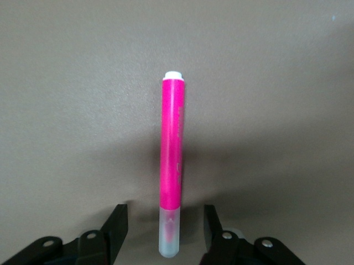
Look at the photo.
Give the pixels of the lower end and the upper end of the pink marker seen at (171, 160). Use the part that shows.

(168, 257) and (173, 71)

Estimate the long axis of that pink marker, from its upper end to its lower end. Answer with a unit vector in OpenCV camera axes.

x=-0.03, y=1.00, z=0.09

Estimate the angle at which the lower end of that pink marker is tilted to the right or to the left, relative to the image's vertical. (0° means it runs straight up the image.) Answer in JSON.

{"direction": "left", "degrees": 2}

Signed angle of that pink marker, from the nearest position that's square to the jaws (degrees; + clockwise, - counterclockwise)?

3

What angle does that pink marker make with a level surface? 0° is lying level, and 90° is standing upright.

2 degrees

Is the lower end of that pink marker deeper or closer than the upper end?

deeper

